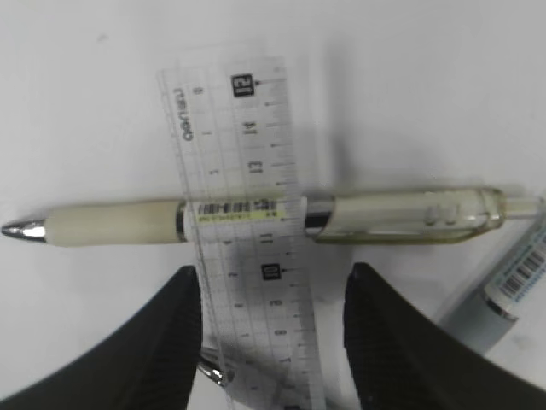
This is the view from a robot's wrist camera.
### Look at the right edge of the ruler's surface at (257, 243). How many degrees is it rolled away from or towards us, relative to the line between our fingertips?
6 deg towards

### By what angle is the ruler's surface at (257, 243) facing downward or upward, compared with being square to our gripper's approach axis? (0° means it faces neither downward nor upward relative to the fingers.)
3 deg up

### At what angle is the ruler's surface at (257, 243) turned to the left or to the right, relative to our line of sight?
7 deg left

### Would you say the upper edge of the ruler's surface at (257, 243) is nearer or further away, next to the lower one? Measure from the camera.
Nearer

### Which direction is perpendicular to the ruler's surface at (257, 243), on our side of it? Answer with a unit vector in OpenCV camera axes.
x=-0.07, y=0.39, z=-0.92

